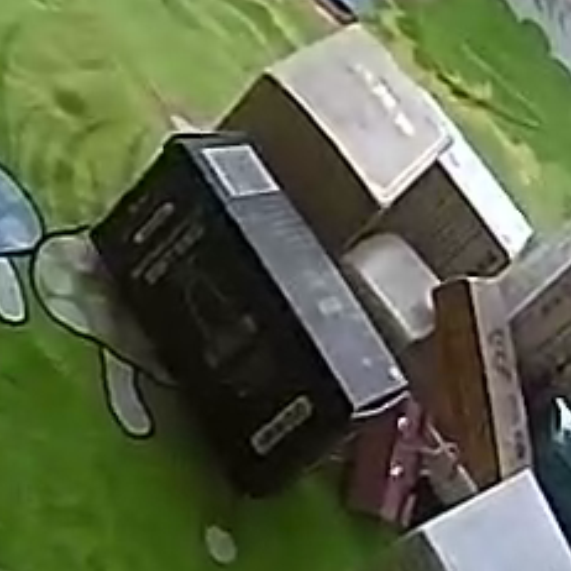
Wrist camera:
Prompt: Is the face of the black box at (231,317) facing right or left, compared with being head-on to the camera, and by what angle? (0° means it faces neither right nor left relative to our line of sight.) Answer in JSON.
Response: {"direction": "left", "degrees": 27}

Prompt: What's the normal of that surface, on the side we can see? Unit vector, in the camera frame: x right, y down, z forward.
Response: (-0.42, 0.08, -0.90)

